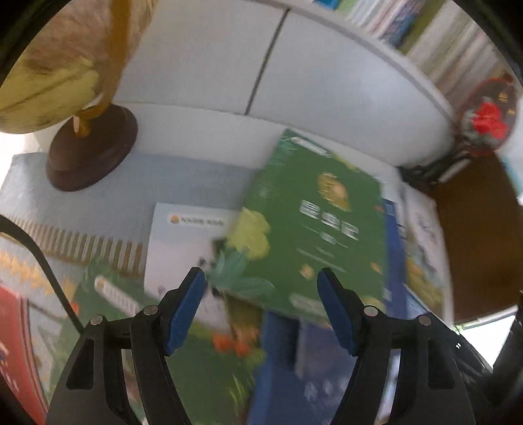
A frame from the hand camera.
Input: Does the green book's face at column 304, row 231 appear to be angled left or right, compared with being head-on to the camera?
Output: Right
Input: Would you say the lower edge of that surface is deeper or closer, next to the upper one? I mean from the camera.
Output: Closer
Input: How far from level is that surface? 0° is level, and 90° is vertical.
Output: 1°
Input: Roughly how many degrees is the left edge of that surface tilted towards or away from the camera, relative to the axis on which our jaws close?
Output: Towards by 14°
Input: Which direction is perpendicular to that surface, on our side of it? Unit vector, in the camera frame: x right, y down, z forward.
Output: (0.27, -0.50, -0.82)
